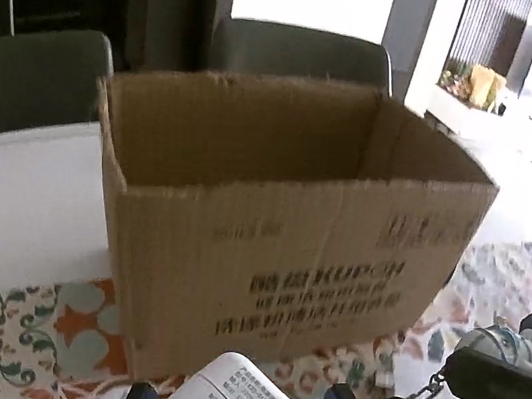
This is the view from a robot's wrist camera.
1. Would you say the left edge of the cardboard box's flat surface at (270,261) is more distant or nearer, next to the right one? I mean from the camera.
Nearer.
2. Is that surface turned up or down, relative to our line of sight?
Down.
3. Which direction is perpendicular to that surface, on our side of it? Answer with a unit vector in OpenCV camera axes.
[0.33, 0.61, -0.72]
